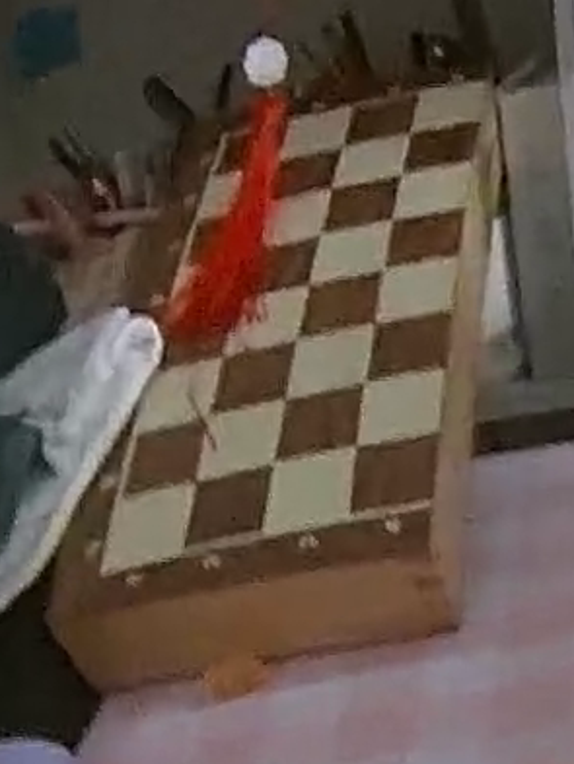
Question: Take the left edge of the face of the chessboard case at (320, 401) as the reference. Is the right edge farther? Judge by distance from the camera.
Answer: no

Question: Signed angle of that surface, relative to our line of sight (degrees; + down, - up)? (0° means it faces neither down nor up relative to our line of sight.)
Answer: -46

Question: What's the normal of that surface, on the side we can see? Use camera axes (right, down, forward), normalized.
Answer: (-0.31, -0.70, -0.65)

